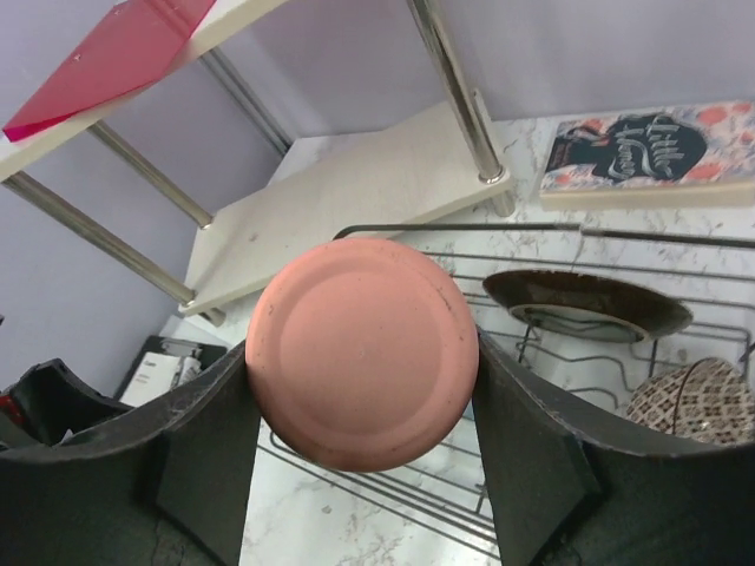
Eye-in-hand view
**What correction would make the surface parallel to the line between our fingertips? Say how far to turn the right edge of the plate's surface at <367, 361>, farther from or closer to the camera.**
Turn it 3 degrees farther from the camera

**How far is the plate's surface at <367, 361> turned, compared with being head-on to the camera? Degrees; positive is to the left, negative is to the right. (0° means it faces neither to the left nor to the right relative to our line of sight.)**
4

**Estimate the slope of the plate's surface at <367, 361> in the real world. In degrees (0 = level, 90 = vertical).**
37 degrees

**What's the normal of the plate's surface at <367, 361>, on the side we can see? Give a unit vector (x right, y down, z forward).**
[-0.05, -0.10, -0.99]

